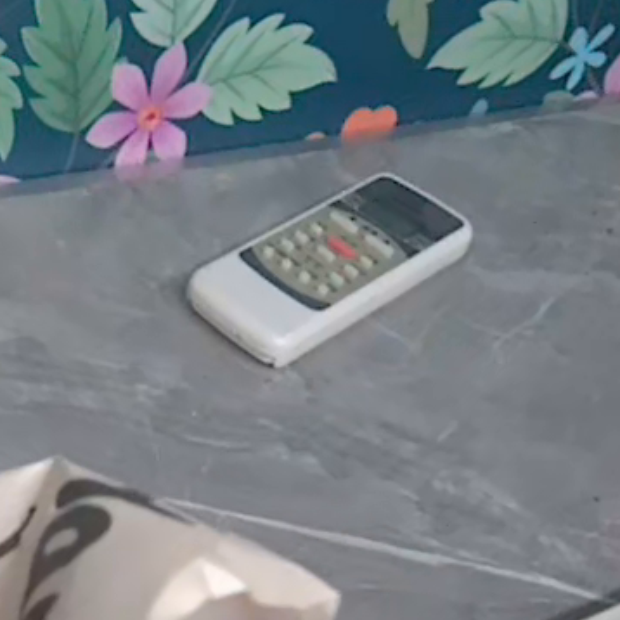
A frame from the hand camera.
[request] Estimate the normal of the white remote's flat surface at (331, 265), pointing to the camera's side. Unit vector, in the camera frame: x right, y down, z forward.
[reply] (0.27, -0.76, -0.59)
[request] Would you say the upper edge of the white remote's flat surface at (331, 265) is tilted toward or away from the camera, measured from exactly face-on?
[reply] Away.
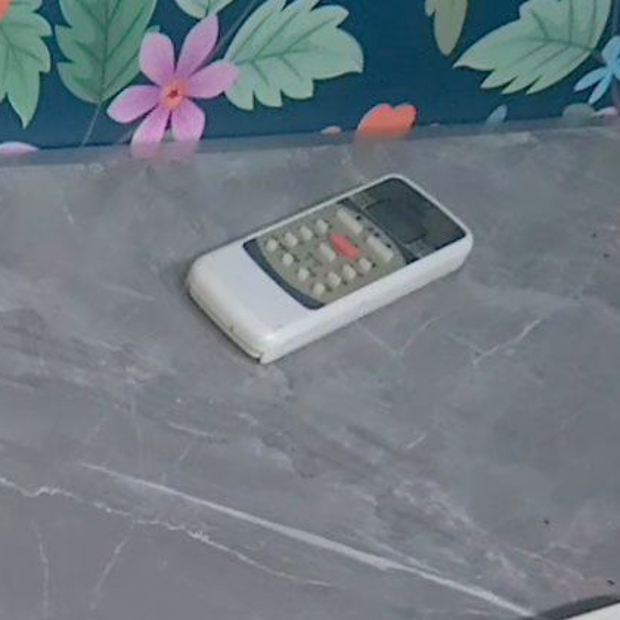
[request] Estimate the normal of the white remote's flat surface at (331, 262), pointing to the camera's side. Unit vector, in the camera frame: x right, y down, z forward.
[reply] (0.38, -0.73, -0.57)
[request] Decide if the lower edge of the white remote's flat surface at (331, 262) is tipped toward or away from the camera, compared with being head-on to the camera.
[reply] Toward.
